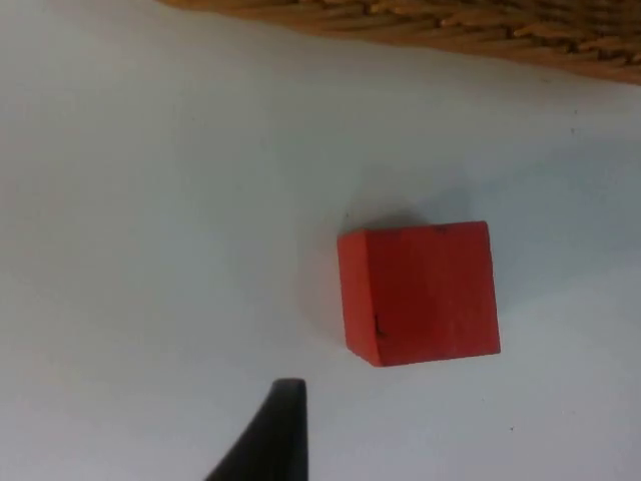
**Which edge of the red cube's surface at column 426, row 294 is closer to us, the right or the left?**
The left edge

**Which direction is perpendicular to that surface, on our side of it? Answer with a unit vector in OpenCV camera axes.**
[0.15, -0.08, -0.98]

